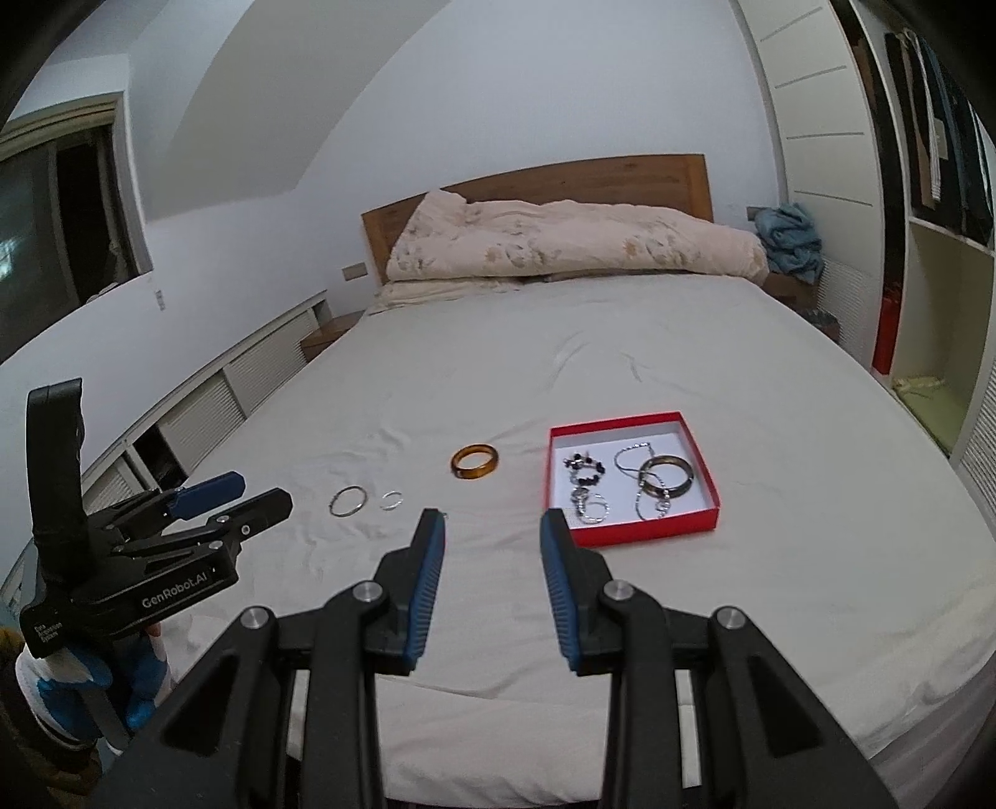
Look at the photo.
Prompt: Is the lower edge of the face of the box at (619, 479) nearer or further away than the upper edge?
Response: Nearer

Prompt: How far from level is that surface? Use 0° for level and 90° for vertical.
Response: 2 degrees

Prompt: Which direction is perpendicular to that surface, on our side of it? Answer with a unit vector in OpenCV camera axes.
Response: x=-0.24, y=-0.83, z=-0.50

